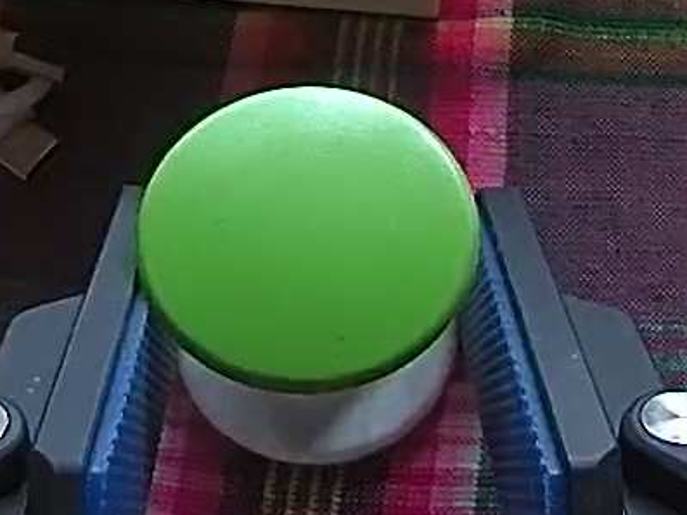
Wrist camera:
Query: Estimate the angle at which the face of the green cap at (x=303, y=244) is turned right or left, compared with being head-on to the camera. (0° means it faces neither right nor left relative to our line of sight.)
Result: 3° left
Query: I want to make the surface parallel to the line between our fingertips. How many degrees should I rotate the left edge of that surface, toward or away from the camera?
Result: turn it 3° toward the camera
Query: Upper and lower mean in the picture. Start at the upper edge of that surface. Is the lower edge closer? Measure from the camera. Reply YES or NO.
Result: YES
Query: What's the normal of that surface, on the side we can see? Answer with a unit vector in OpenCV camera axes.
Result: [-0.02, -0.41, -0.91]
